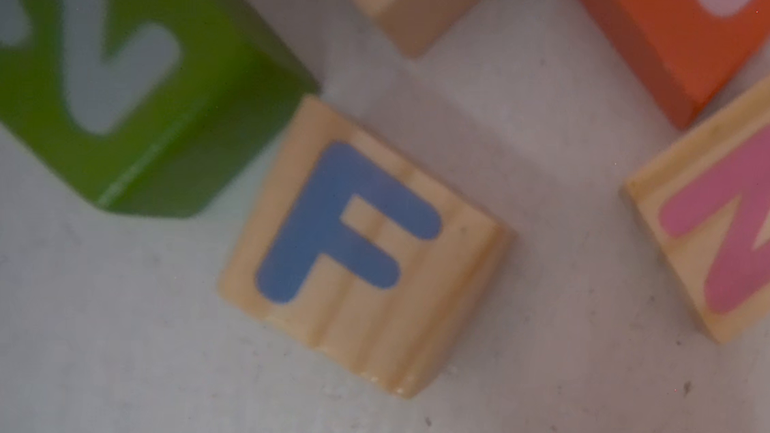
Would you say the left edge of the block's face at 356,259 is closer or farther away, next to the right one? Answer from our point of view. farther away
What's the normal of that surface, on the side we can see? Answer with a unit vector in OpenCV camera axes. (-0.38, -0.01, -0.93)
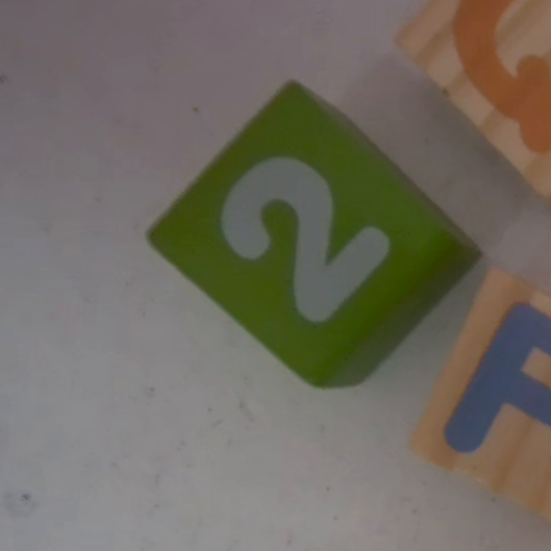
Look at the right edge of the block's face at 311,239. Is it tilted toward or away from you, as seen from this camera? toward
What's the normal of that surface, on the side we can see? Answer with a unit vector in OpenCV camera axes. (-0.48, -0.06, -0.88)
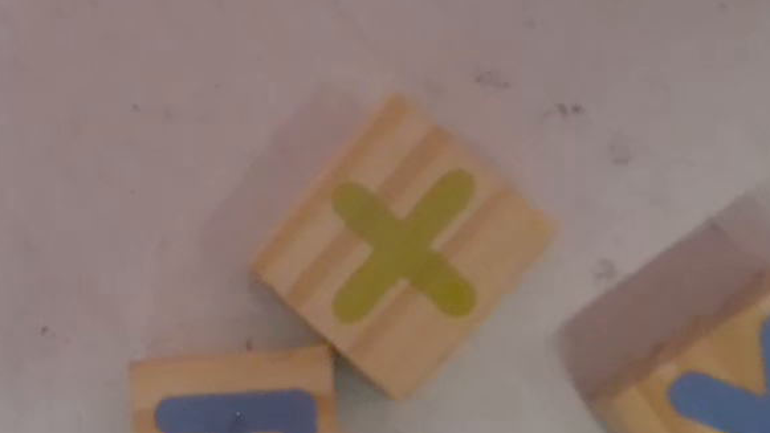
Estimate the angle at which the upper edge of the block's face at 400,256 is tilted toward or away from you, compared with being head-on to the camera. 6 degrees away
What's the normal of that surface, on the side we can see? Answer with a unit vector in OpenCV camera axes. (0.04, -0.13, -0.99)
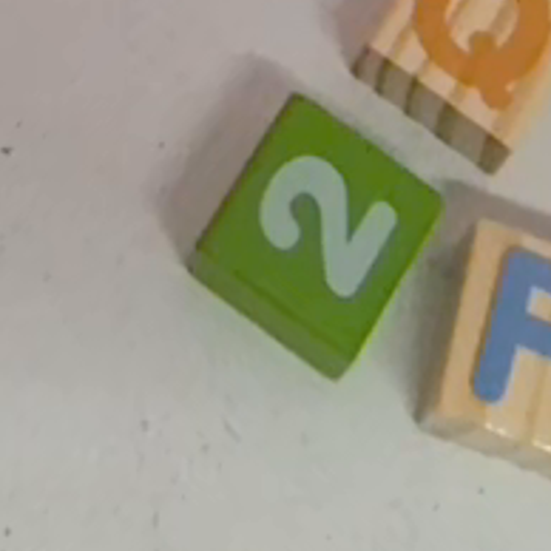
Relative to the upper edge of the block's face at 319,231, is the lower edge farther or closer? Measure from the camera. closer
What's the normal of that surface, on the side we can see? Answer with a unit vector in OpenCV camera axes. (0.14, -0.22, -0.96)
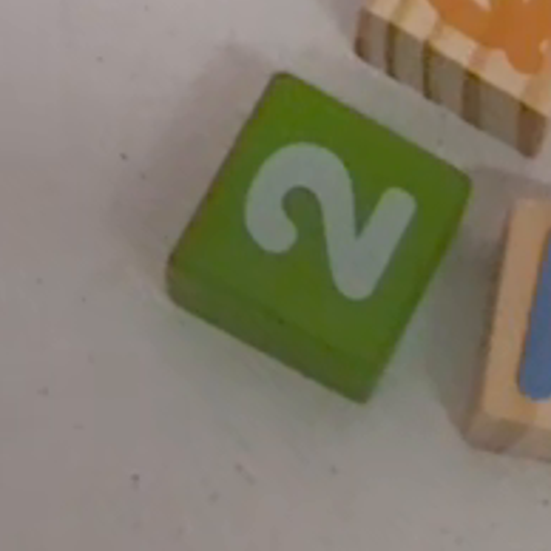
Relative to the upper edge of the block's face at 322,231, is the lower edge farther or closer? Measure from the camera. closer
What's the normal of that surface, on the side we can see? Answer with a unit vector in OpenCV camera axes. (0.03, -0.31, -0.95)
